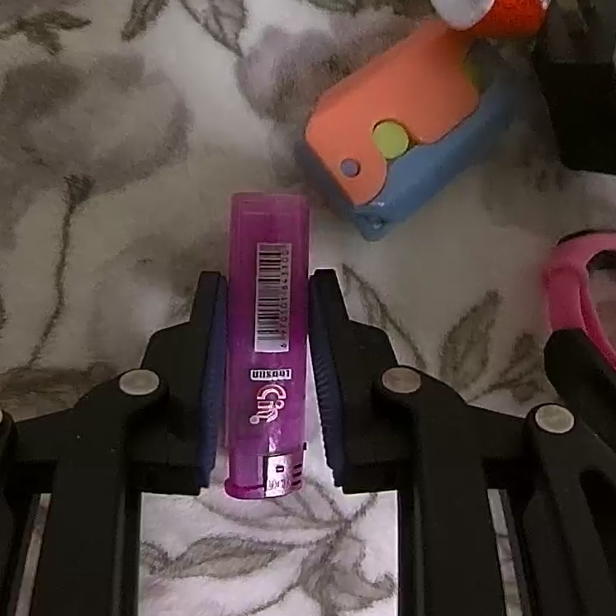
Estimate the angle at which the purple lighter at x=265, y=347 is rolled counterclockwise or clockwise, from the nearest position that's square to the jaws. 0°
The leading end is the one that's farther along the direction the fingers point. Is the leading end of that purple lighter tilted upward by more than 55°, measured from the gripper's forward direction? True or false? true
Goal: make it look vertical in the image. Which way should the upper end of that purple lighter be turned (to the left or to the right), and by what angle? 0°
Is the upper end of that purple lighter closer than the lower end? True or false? true
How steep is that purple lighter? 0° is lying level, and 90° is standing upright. 7°
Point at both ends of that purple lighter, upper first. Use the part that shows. x=265, y=193 and x=265, y=499
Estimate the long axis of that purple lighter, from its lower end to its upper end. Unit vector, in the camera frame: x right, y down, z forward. x=0.00, y=-0.99, z=-0.14
